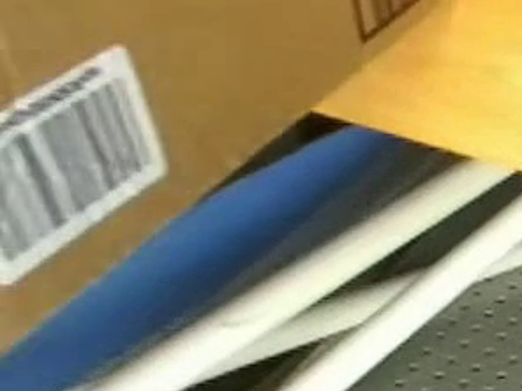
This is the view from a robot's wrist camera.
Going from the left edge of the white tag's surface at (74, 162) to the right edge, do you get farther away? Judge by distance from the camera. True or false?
true
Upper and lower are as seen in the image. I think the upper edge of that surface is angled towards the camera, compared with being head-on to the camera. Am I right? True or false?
true
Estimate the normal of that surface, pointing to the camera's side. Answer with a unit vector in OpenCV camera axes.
[0.84, 0.19, -0.51]
